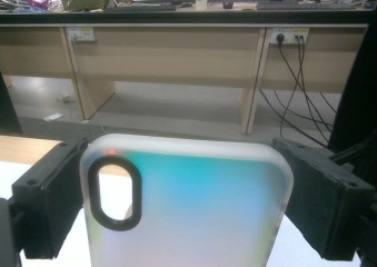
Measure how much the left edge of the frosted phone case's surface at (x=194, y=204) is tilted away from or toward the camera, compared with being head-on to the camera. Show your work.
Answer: Normal (right, down, forward): [0.05, 0.34, -0.94]
Result: 4 degrees toward the camera
